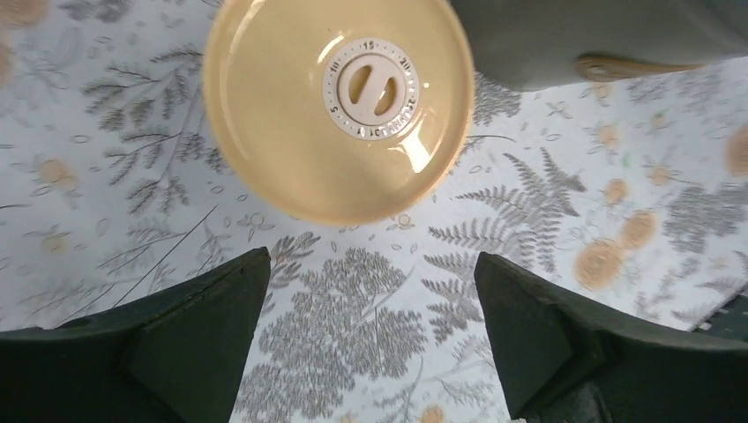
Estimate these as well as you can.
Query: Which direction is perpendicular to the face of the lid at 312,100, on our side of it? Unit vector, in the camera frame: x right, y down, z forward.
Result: [0.30, 0.27, -0.91]
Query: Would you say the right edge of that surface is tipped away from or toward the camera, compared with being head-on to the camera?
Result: Away from the camera.
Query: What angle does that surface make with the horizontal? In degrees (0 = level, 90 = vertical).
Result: 9 degrees.
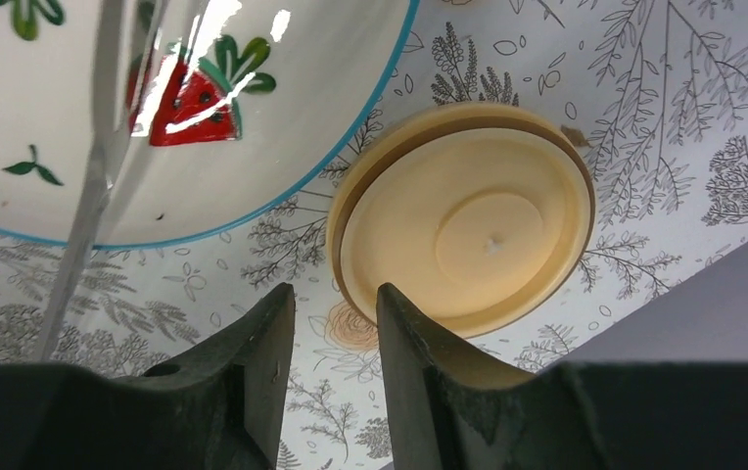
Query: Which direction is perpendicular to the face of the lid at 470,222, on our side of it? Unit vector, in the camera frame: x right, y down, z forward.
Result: [0.15, 0.55, -0.82]
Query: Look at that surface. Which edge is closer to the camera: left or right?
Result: The left edge.
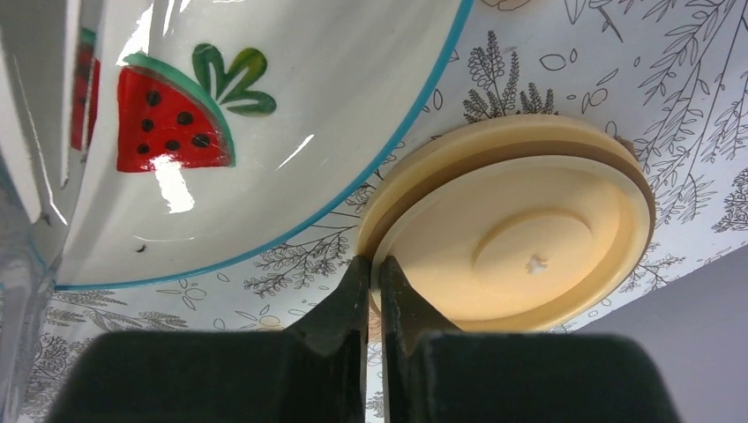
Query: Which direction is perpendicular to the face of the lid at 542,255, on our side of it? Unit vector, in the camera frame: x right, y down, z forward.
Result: [0.10, 0.64, -0.76]
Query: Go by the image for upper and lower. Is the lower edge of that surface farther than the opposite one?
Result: Yes.
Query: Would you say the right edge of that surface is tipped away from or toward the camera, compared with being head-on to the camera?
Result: Away from the camera.
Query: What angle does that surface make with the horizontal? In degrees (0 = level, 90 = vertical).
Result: 2 degrees.
